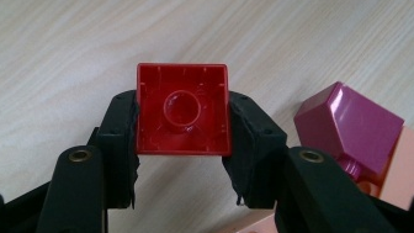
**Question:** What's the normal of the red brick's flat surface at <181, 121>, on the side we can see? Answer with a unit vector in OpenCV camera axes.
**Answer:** x=0.18, y=-0.23, z=-0.95

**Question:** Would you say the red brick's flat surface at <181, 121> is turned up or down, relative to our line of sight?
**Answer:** Up

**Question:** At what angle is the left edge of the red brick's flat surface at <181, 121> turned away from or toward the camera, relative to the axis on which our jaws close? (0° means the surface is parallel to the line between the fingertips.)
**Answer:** 0°

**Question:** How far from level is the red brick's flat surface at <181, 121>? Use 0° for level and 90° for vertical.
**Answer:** 2°

